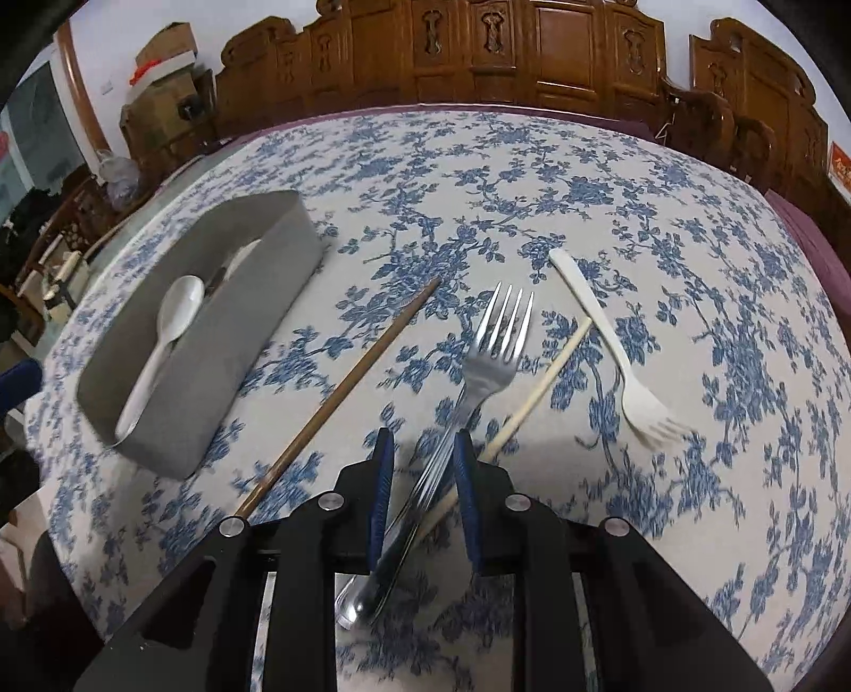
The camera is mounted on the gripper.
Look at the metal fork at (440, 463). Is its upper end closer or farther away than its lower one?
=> farther away
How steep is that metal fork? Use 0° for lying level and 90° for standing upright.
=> 1 degree
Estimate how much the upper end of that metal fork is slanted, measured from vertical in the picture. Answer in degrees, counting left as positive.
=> -27
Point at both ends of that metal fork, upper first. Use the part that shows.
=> (521, 287) and (347, 629)
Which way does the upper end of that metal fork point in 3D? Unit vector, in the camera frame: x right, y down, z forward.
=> x=0.45, y=-0.74, z=0.50
